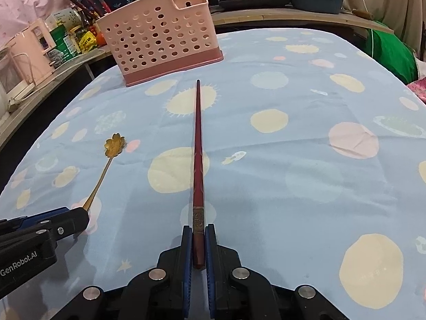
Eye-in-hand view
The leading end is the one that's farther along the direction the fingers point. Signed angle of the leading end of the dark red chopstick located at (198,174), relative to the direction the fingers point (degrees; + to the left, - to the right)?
0

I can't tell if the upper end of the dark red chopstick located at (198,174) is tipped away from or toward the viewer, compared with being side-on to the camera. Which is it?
away from the viewer

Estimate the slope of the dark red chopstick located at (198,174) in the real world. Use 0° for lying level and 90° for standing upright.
1°

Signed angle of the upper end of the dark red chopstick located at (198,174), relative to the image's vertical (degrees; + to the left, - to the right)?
0

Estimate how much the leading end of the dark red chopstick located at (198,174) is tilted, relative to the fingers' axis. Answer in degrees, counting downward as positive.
-34

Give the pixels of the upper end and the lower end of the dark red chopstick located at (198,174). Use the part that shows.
(198,79) and (199,269)

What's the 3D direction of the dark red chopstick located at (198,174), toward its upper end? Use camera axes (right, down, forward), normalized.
(-0.05, -0.69, 0.72)

